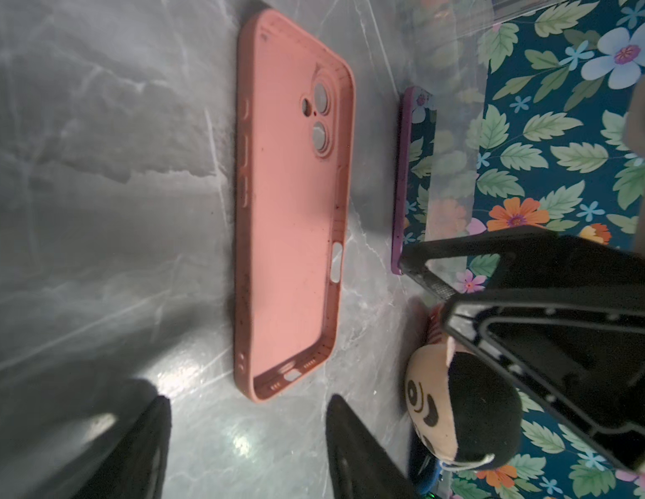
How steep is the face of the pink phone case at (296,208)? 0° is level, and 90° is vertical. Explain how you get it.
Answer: Normal (right, down, forward): [0.85, 0.11, -0.52]
Up: [0.85, 0.10, -0.51]
Result: 1°
